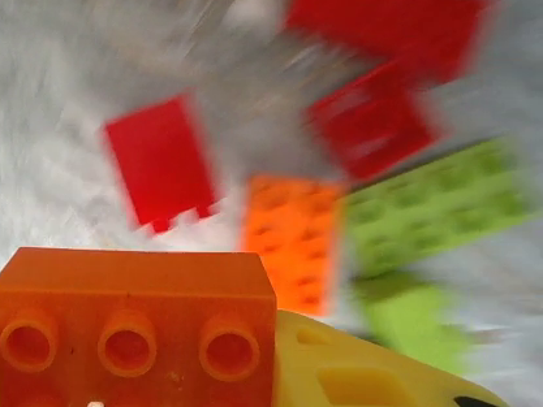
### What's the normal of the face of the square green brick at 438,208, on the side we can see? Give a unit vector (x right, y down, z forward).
(0.15, 0.06, -0.99)

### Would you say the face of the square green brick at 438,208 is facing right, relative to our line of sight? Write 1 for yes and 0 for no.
1

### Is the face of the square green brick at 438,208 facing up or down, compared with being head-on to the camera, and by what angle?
down by 4 deg

